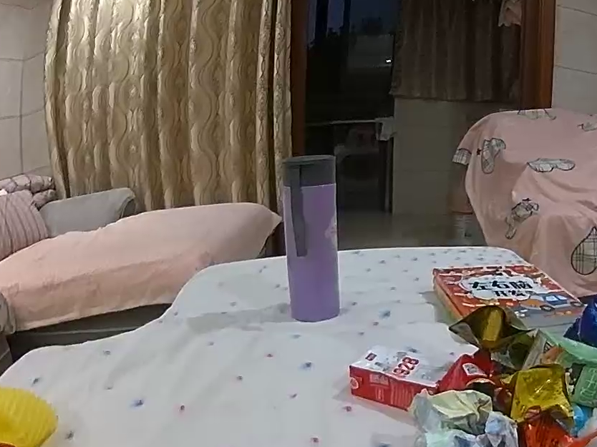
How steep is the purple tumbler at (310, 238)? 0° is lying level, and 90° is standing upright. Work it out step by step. Ends: lower (315, 321); upper (309, 156)
Axis, upper to lower (right, down, forward): x=0.06, y=0.97, z=0.23
Up: x=-0.07, y=-0.98, z=-0.21
Result: 89 degrees.
